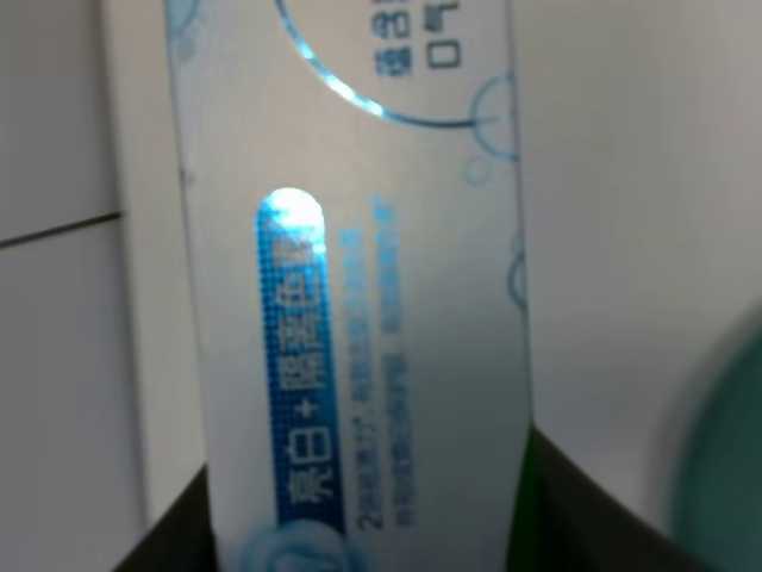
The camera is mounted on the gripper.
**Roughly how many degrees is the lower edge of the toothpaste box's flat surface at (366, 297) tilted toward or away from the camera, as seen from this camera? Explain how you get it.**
Normal (right, down, forward): (0.06, 0.07, -1.00)
Result: away from the camera by 5°

